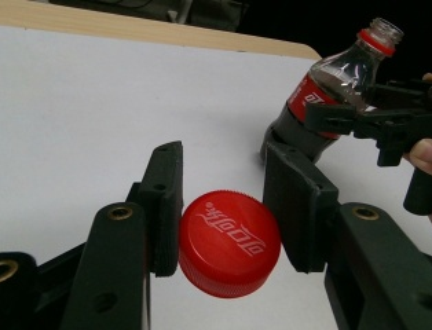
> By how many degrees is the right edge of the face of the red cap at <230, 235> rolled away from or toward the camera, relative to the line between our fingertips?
away by 5 degrees
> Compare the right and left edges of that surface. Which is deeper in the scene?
right
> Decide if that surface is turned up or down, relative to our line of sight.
up
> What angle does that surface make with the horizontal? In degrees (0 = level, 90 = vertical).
17 degrees
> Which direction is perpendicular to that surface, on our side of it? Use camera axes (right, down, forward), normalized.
(0.13, -0.60, -0.79)
